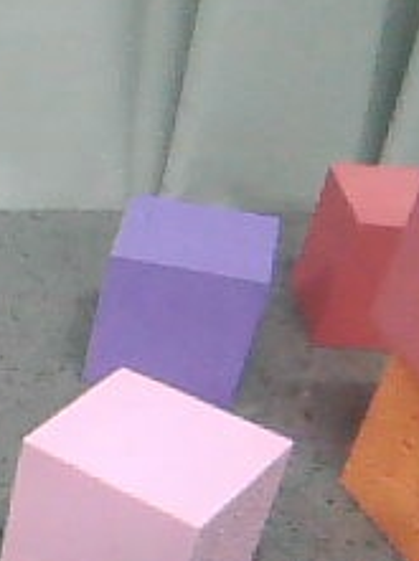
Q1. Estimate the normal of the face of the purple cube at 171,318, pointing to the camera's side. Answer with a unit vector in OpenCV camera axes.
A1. (-0.15, 0.46, -0.88)

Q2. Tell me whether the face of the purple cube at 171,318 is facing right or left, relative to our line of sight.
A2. Left

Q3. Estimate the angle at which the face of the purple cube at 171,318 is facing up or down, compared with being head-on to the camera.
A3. 29 degrees down

